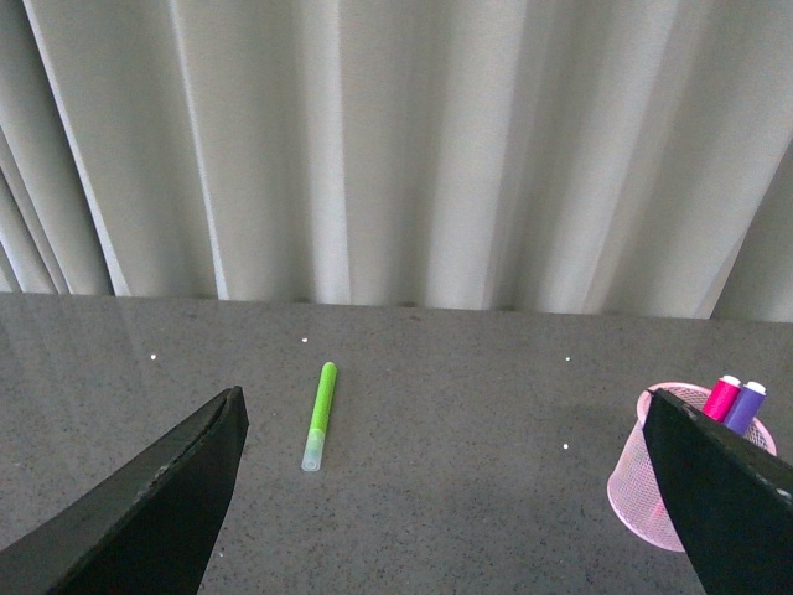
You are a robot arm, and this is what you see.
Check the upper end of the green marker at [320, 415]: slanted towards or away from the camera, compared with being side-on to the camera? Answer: away
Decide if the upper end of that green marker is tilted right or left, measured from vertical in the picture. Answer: right
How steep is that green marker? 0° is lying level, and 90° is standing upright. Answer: 3 deg
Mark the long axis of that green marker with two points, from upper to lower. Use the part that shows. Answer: [331, 362] and [309, 471]
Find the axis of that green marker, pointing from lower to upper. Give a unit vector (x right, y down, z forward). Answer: (0.03, -0.56, 0.83)
